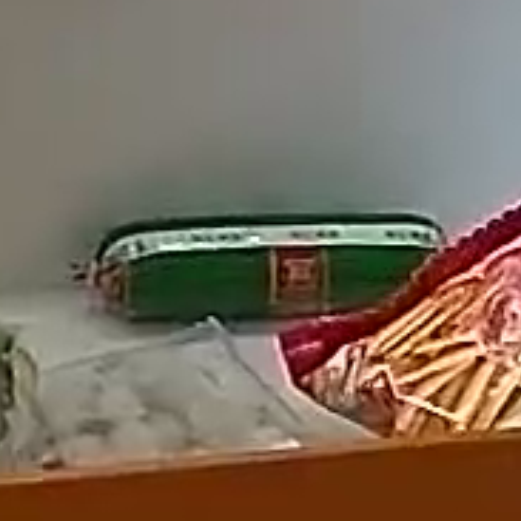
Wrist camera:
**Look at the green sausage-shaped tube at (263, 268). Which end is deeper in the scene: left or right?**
right

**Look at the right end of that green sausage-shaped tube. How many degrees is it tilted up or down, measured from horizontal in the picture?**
5° up

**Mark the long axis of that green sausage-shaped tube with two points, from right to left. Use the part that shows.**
(445, 254) and (81, 283)

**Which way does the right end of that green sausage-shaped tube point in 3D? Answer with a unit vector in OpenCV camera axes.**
[0.99, -0.08, 0.15]

